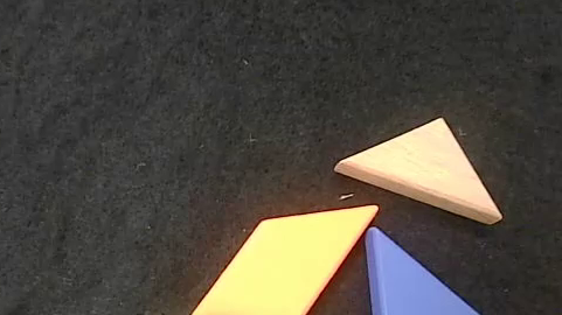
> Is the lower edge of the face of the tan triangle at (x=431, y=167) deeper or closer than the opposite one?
closer
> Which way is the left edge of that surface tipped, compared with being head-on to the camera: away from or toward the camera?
toward the camera
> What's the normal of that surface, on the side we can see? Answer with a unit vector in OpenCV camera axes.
[0.10, -0.36, -0.93]
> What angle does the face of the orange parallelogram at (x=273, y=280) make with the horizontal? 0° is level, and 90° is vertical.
1°
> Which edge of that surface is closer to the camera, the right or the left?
the left edge
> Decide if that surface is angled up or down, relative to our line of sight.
up
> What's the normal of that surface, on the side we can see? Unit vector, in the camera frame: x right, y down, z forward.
[0.16, -0.40, -0.90]
